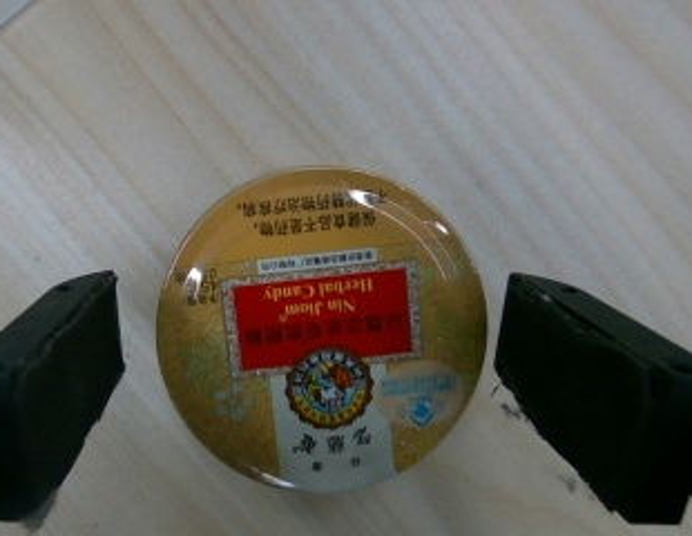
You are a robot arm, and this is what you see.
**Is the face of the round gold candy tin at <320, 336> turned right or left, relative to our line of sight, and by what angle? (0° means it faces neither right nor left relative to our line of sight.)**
Right by 7°

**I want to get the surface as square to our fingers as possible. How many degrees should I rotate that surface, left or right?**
Turn it left by 1°

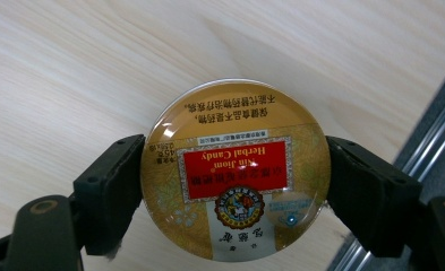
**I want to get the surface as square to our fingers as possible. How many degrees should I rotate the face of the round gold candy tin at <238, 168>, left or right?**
Turn it left by 2°

